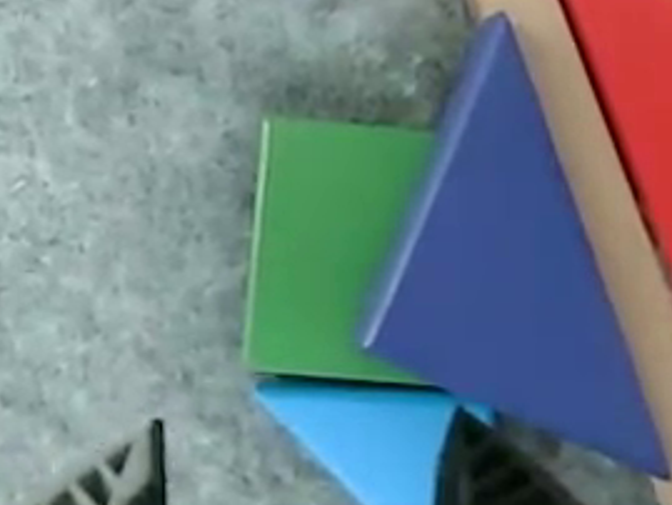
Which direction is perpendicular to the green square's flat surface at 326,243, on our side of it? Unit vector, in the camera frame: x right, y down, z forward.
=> (0.14, -0.12, -0.98)
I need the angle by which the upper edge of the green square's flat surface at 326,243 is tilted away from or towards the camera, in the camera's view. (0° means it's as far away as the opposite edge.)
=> 7 degrees away
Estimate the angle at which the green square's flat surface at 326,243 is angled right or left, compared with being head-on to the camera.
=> 8 degrees right
